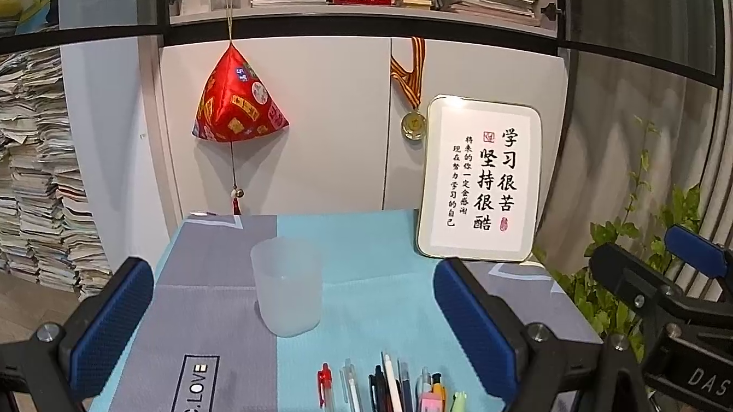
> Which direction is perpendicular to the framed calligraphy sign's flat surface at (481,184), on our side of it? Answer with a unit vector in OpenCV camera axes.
x=-0.08, y=0.05, z=-1.00
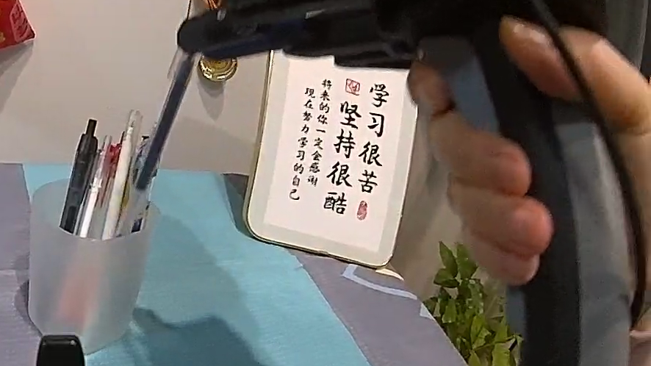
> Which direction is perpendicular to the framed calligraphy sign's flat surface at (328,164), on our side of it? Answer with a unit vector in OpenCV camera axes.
x=0.44, y=0.04, z=-0.90
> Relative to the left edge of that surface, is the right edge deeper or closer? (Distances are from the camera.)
deeper
